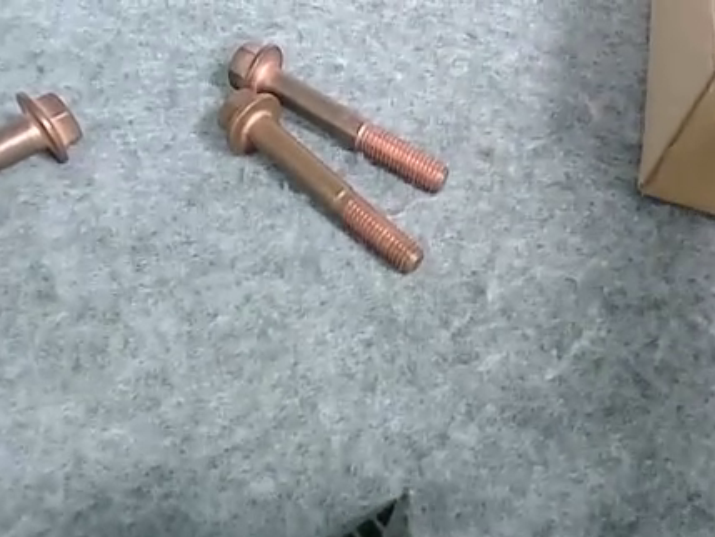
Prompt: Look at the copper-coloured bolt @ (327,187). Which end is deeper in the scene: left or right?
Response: the left end

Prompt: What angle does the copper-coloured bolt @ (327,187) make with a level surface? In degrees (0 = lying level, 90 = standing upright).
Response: 4°

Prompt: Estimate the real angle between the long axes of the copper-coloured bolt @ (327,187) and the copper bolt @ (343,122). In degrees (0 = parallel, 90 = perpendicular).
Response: 12°

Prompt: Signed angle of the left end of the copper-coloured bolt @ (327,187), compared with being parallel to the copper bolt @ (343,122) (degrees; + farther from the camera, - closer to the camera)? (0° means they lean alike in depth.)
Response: 8

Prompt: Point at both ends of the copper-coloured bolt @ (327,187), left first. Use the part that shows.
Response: (227,99) and (417,266)

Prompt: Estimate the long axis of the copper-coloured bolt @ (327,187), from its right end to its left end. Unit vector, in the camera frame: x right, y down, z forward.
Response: x=-0.71, y=-0.63, z=0.32

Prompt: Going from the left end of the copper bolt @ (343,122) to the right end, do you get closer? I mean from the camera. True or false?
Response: true

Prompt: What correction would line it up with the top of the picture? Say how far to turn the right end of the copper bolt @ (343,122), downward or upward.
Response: turn it 33° upward

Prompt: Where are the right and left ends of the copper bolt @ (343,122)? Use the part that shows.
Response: (442,185) and (234,53)

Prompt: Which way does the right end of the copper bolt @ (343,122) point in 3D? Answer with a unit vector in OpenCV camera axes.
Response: x=0.83, y=0.52, z=-0.20

